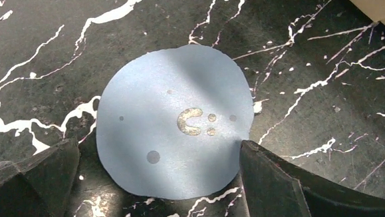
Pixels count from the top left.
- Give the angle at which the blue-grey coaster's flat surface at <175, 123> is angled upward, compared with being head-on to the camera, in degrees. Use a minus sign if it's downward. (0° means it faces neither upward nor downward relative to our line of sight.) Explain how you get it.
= Normal (right, down, forward): x=0.12, y=-0.10, z=-0.99
Result: 3
